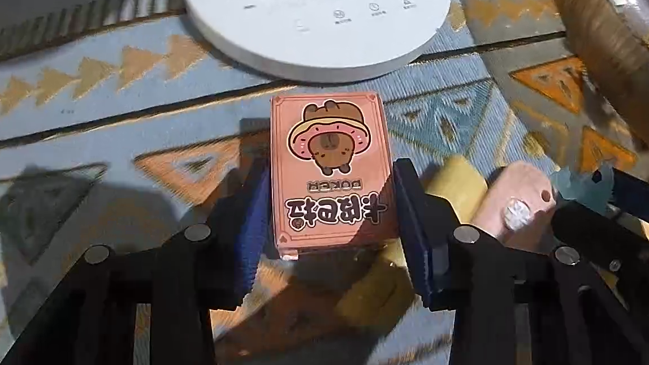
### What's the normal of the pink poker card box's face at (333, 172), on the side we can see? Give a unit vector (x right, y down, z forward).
(0.11, -0.25, -0.96)

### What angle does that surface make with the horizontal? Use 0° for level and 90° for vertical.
2°

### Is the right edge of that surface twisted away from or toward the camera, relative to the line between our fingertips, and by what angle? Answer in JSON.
{"direction": "away", "degrees": 7}

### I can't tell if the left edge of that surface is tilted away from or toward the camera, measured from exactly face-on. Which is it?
toward

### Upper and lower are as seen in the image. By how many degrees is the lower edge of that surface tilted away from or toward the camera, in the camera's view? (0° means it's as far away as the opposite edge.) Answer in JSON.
{"direction": "toward", "degrees": 16}

